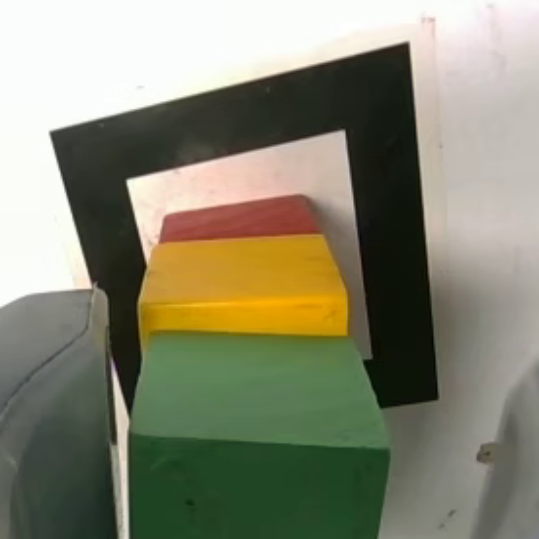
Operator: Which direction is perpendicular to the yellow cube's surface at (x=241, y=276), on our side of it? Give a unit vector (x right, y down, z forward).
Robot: [-0.05, -0.94, -0.33]
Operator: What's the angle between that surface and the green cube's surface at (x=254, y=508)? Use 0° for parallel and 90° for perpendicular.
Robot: 84 degrees
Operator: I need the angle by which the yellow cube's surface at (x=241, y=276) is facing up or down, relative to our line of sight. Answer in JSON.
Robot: {"direction": "up", "degrees": 70}
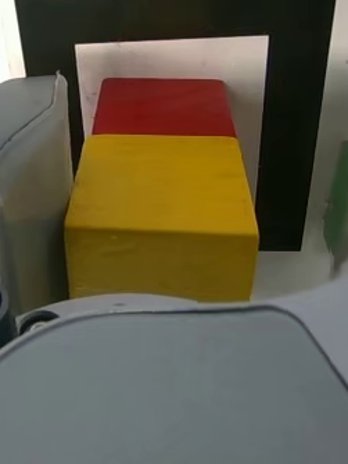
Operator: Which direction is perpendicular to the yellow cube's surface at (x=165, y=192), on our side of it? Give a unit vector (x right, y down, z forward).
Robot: [0.05, -0.74, -0.67]
